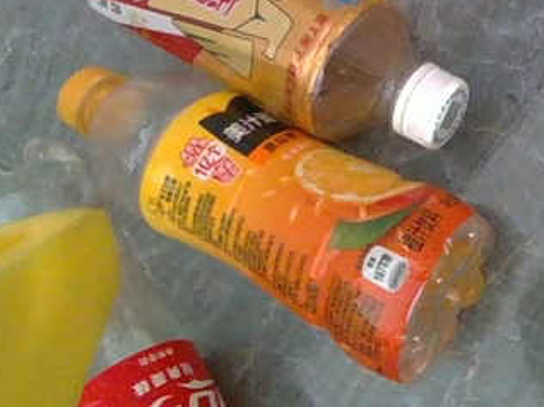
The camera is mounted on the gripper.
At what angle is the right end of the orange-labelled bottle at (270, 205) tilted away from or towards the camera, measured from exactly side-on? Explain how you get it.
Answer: Ends: right (470, 317); left (63, 88)
Axis, left to right (right, down, forward): (0.73, 0.42, -0.54)
Result: Towards by 37 degrees
